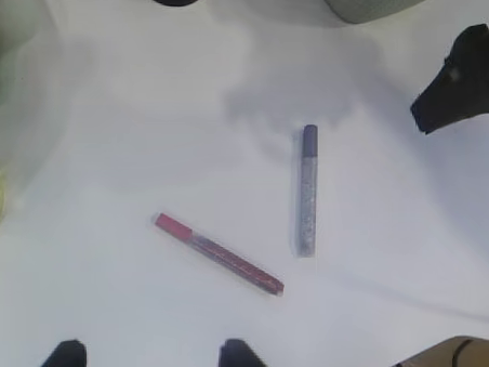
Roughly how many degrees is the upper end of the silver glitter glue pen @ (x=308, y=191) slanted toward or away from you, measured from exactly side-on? Away by 16°.
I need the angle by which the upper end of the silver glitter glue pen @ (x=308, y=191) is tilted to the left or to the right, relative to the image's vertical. Right by 2°.
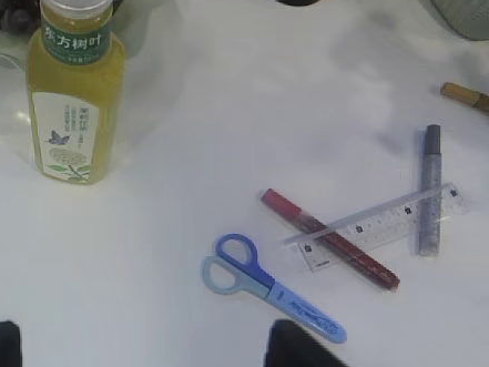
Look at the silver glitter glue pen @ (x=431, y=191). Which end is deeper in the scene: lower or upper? Upper.
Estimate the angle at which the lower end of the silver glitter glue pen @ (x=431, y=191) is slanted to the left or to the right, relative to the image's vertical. Left by 2°.
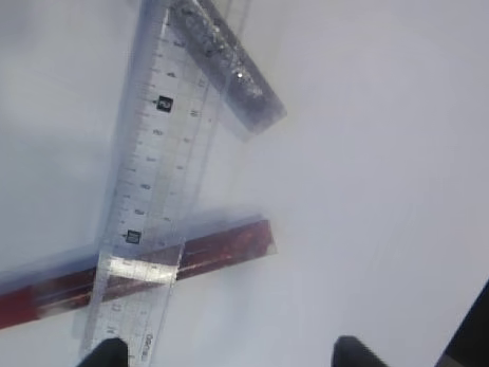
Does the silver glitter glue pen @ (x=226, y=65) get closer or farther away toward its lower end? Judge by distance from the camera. Farther away.
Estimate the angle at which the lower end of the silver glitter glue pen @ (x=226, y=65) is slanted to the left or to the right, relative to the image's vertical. Right by 38°.
